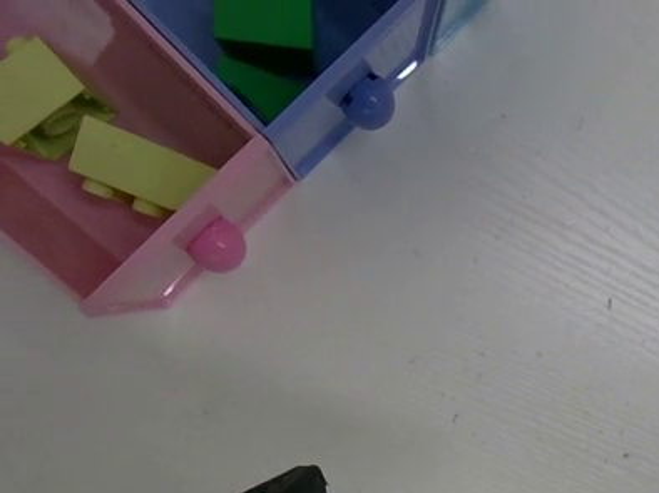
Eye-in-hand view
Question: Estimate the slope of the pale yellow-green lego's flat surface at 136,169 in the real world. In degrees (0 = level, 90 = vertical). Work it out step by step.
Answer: Normal (right, down, forward): (-0.03, -0.03, -1.00)
Up: (-0.06, -0.07, -1.00)
Result: 3°

